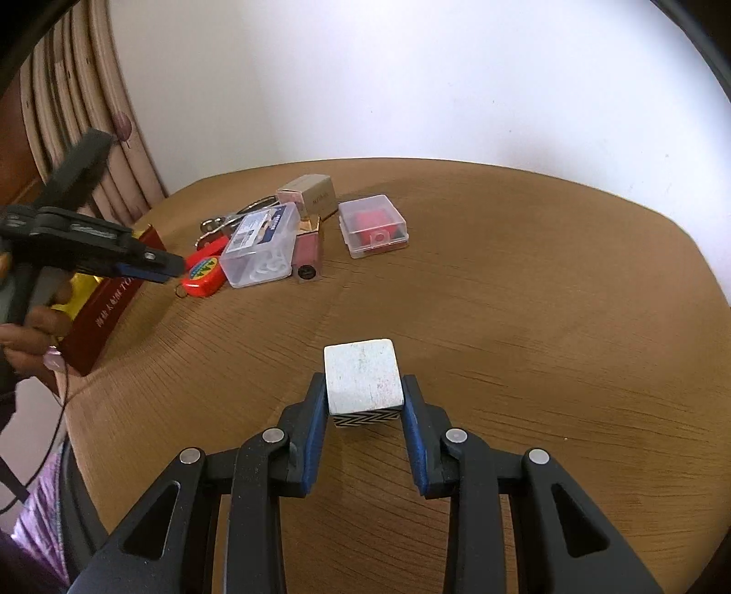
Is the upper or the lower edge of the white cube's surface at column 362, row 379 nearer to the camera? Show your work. Normal (right, down, forward): [-0.04, -0.58, -0.81]
Result: Lower
